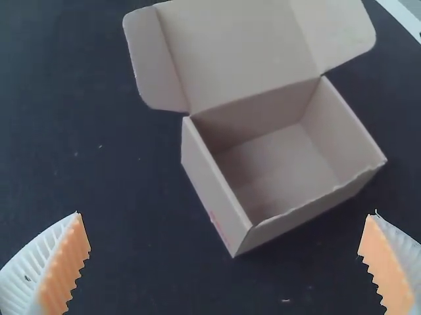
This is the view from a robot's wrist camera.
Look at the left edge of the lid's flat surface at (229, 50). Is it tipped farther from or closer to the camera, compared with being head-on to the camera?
closer to the camera
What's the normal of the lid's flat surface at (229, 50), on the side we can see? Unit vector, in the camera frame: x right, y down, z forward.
x=0.42, y=-0.01, z=-0.91
